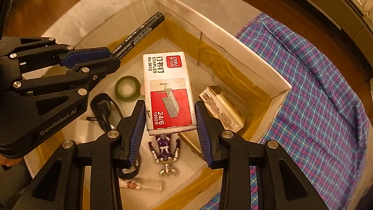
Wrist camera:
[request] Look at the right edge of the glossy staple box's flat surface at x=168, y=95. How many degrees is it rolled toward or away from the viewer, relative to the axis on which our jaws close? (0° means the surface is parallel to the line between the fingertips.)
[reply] 3° away from the viewer
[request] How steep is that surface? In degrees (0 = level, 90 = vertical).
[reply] 9°
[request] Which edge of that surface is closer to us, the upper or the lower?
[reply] the lower edge
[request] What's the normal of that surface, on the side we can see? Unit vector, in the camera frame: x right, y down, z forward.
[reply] x=0.15, y=-0.29, z=-0.95
